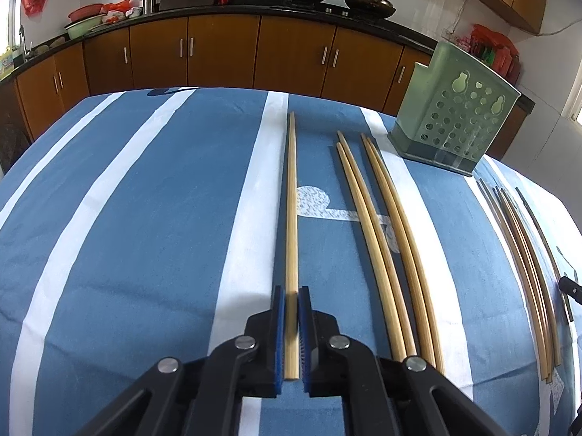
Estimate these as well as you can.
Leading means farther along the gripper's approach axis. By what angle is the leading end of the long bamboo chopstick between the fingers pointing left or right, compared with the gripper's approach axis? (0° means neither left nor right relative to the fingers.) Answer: 0°
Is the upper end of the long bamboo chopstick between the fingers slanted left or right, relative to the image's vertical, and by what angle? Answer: 0°
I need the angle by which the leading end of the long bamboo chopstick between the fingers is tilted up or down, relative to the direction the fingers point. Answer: 37° up
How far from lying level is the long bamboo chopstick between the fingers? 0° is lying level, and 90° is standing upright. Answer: 0°
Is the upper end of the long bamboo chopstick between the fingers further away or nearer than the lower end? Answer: further away
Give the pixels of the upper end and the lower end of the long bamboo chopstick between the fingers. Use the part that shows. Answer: (291, 112) and (291, 380)
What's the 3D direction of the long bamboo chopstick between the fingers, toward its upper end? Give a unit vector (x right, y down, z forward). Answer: x=0.00, y=-0.74, z=0.67
